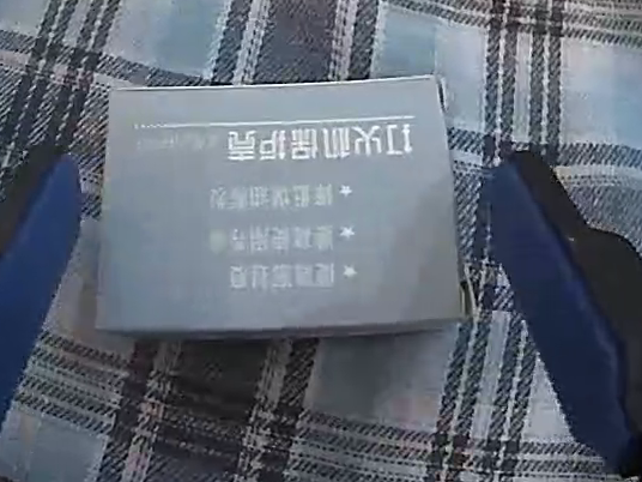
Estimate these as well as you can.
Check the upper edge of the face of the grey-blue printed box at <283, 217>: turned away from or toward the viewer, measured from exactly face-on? Away from the viewer.
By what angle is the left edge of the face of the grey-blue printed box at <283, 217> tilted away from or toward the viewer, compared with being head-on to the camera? 3 degrees away from the viewer.
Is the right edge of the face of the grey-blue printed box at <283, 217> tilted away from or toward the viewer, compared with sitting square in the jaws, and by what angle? 4 degrees toward the viewer.
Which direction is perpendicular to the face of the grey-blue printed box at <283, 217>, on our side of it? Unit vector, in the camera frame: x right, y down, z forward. x=-0.01, y=-0.21, z=-0.98
